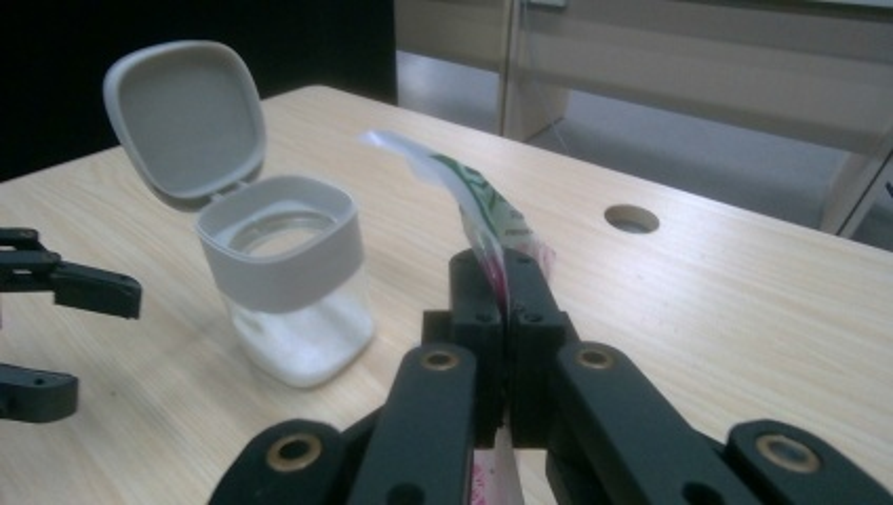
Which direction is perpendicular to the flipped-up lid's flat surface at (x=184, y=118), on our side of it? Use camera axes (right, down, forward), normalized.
[0.85, 0.35, -0.40]
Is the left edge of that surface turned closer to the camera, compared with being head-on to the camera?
Yes
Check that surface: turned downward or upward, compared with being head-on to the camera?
Down
